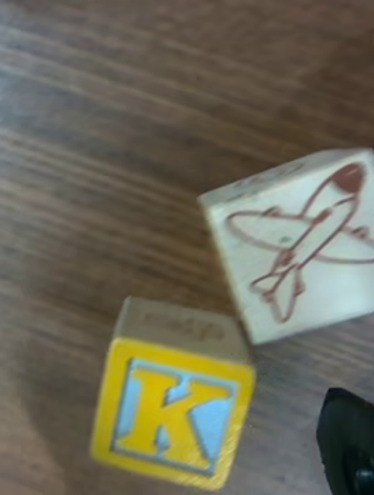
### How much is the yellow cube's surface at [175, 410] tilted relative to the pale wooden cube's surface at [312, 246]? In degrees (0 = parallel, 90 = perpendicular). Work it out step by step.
Normal (right, down, forward): (0.02, 0.17, -0.98)
Other normal: (0.02, 0.20, -0.98)
Result: 2 degrees

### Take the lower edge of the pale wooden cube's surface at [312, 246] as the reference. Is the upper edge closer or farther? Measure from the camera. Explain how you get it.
Normal (right, down, forward): (0.02, 0.20, -0.98)
Result: closer

